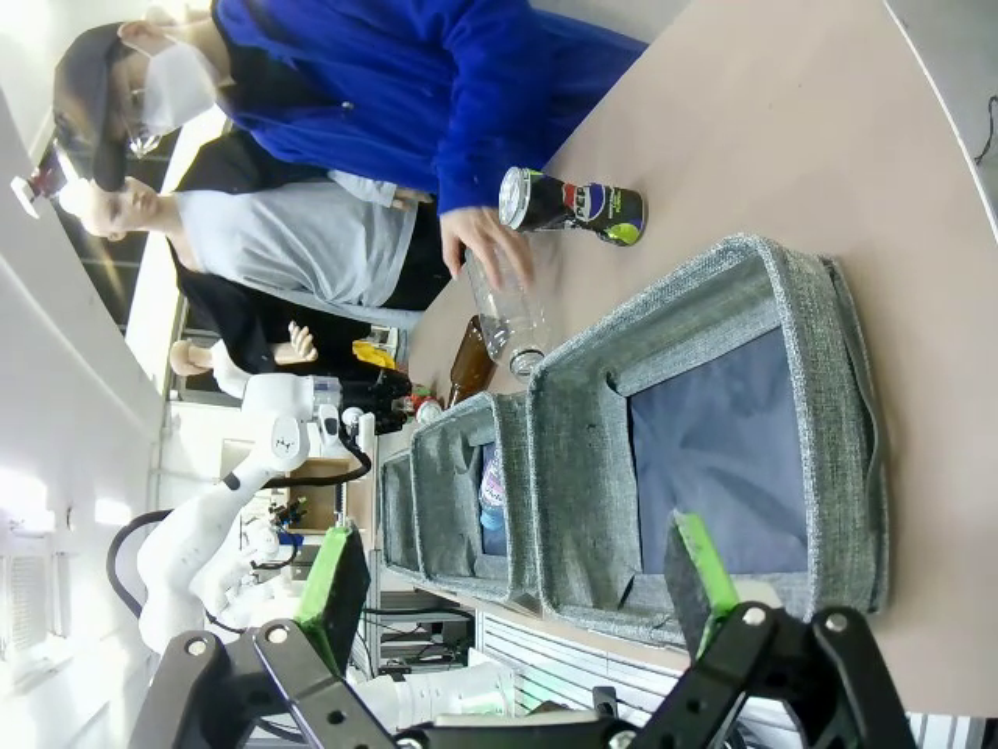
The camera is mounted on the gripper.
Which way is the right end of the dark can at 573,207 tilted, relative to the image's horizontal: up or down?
Down
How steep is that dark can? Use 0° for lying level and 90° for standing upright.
86°
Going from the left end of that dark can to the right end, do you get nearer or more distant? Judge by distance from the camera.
More distant
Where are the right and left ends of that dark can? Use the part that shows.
646,222 and 499,194
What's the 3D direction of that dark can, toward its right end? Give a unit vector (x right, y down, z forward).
[0.94, 0.05, 0.33]
